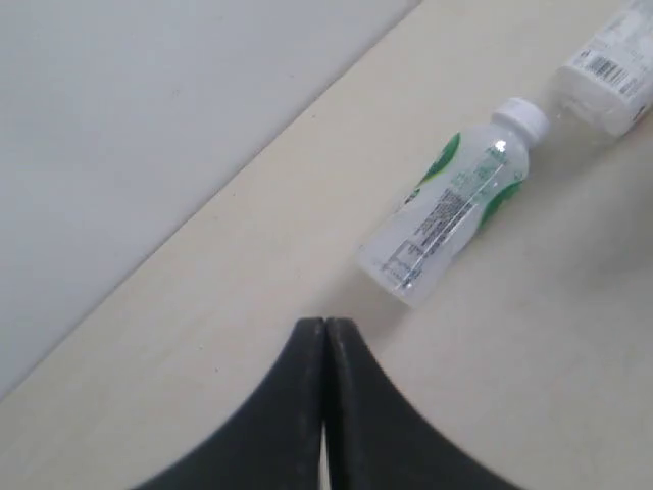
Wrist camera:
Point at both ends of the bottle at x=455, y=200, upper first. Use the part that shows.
x=534, y=104 and x=383, y=287
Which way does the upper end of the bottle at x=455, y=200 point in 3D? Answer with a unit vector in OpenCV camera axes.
(0.63, -0.77, -0.04)
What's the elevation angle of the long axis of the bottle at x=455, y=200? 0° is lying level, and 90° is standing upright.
2 degrees
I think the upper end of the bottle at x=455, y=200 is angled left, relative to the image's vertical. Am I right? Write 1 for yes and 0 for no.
0
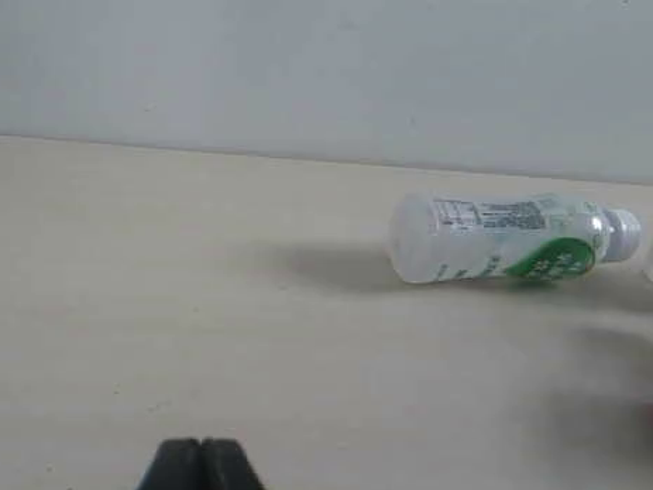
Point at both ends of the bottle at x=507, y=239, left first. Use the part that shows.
x=390, y=243 and x=640, y=235
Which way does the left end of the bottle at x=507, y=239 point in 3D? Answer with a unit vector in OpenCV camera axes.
(-0.94, 0.02, -0.35)
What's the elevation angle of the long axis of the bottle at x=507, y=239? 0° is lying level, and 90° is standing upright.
1 degree
